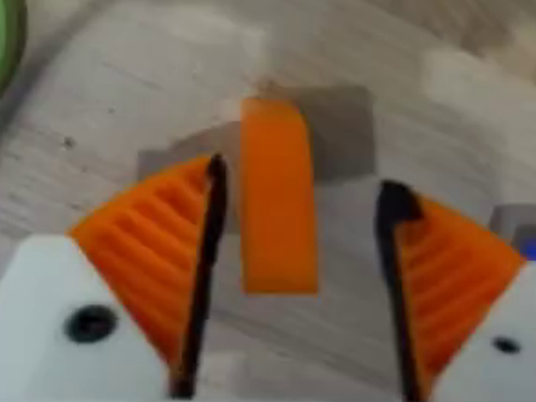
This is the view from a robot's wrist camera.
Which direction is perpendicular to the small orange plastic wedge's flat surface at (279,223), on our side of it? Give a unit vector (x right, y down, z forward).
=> (0.17, 0.04, -0.98)
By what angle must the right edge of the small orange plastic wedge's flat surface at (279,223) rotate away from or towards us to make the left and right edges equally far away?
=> turn it towards us by 11°
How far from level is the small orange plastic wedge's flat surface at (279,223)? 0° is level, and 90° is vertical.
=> 14°
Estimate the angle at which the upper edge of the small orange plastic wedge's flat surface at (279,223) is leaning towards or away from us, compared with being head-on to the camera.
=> towards by 4°
